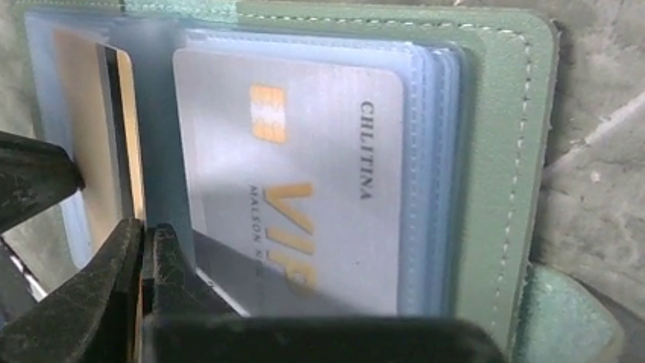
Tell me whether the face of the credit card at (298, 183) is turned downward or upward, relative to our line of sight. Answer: Down
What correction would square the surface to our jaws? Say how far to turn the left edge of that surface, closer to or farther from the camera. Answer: Turn it 48 degrees closer to the camera
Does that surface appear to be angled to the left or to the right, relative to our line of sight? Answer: Left
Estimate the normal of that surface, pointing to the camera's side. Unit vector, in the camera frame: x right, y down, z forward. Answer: x=-0.58, y=0.34, z=-0.74
